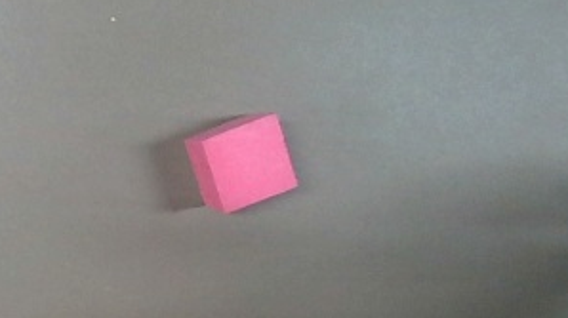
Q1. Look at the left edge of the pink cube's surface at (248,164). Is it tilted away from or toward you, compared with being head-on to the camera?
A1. Toward.

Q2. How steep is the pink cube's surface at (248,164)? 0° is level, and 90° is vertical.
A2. 0 degrees.

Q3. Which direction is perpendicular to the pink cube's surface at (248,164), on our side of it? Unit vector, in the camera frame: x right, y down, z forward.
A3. (0.33, 0.05, -0.94)

